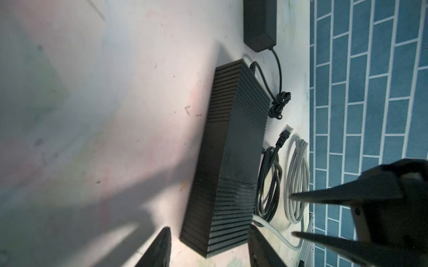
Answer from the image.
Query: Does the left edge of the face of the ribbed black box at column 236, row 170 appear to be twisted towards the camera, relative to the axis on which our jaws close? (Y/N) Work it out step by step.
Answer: Normal (right, down, forward): [0.74, -0.02, -0.67]
Line between the fingertips: [1.00, 0.00, 0.05]
Result: Y
